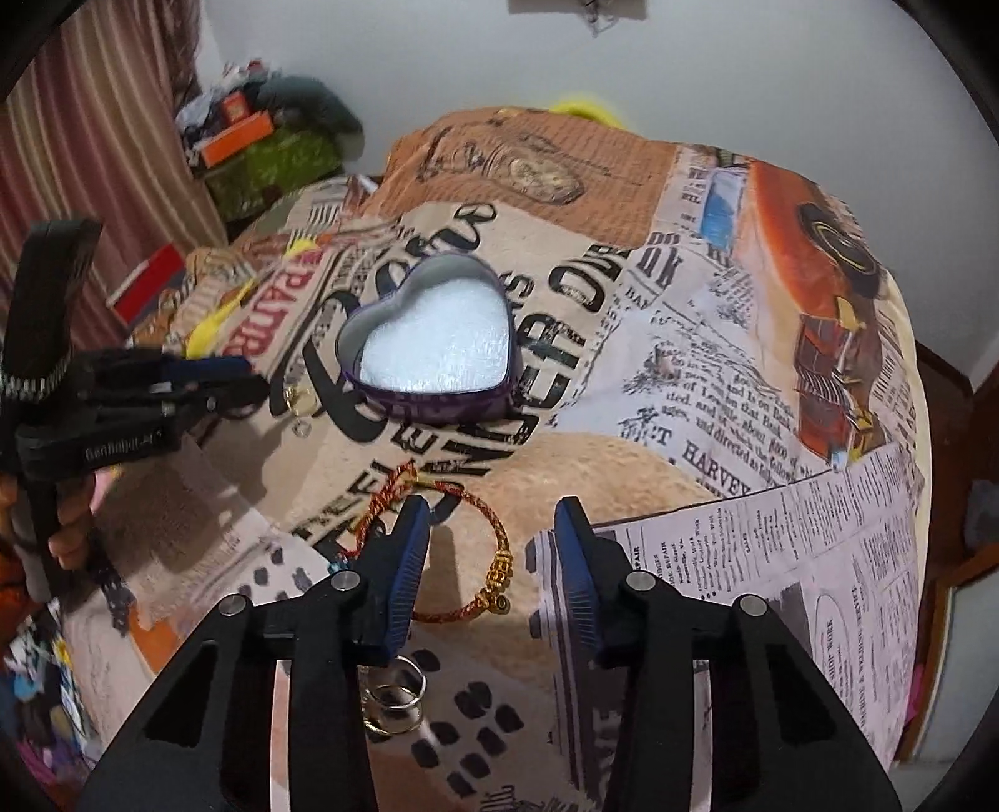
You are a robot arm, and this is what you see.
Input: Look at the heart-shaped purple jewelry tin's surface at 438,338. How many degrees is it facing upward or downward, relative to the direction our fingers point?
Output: 36 degrees upward.
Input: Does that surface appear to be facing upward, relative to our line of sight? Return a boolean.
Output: True
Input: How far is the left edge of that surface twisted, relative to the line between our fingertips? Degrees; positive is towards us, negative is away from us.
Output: -5
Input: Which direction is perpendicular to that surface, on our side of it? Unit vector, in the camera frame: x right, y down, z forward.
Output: (-0.05, -0.38, -0.93)
